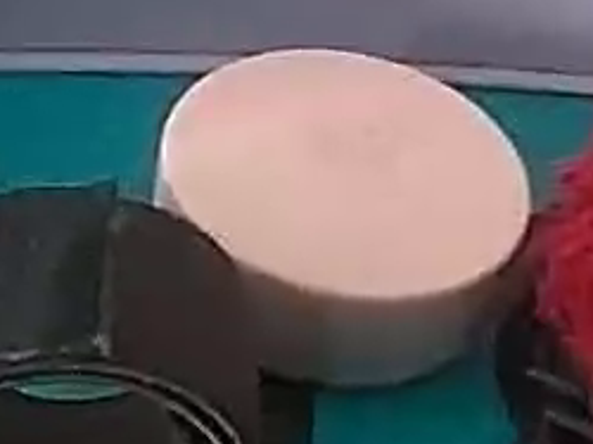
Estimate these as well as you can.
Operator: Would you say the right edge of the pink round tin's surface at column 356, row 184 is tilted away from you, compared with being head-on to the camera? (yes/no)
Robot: Yes
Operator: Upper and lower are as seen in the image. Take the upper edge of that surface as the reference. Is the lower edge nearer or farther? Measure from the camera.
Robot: Nearer
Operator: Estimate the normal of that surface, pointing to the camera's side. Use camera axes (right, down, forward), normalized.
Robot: x=0.14, y=-0.70, z=-0.70
